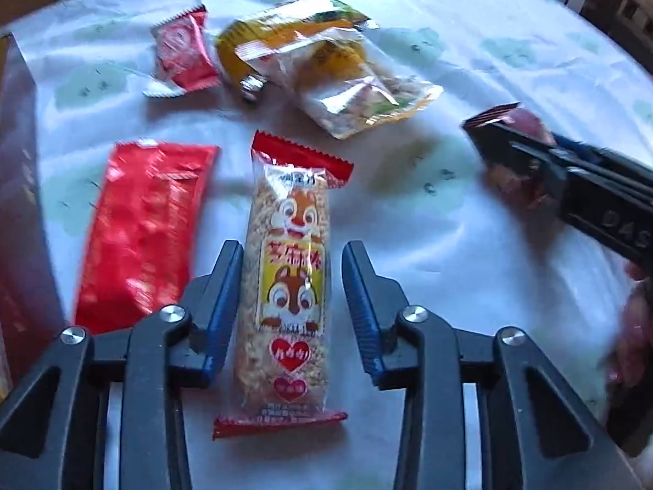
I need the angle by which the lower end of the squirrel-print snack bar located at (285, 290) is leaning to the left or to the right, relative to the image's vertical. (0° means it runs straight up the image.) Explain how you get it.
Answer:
Ends: lower (276, 443); upper (294, 134)
Result: 3° left
